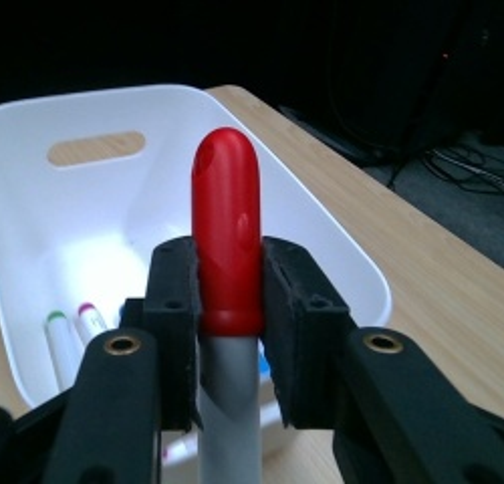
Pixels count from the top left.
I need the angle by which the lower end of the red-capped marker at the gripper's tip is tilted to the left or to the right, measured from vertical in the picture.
to the right by 4 degrees
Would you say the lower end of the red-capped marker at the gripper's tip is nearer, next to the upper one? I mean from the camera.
yes
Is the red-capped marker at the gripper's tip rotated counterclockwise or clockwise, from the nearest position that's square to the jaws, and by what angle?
counterclockwise by 4 degrees
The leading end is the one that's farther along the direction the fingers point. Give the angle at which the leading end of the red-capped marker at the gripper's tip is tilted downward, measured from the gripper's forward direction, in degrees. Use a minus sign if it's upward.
-64
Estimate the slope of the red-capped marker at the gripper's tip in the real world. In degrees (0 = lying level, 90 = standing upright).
37 degrees
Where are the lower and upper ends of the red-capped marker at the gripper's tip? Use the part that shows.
235,336 and 221,128
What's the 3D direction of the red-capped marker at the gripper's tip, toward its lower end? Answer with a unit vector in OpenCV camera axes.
(0.07, 0.99, -0.13)
